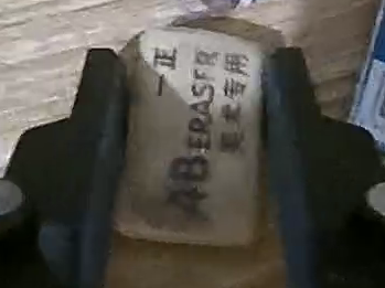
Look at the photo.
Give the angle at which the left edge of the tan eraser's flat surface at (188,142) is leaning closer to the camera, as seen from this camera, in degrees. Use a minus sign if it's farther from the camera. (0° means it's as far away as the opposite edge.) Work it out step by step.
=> Normal (right, down, forward): (-0.03, -0.24, -0.97)
Result: -2
